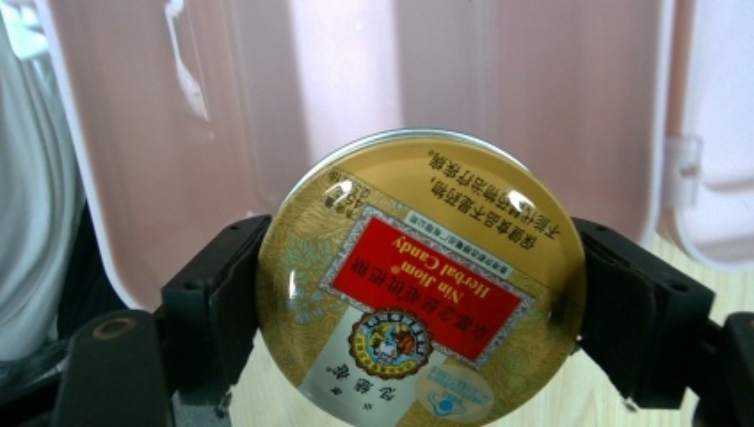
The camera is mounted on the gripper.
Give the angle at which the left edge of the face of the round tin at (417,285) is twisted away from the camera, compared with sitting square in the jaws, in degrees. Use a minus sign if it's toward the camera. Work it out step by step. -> Normal (right, down, forward): [-0.03, 0.22, -0.97]
Line between the fingertips: [1.00, 0.01, 0.01]
Result: 2
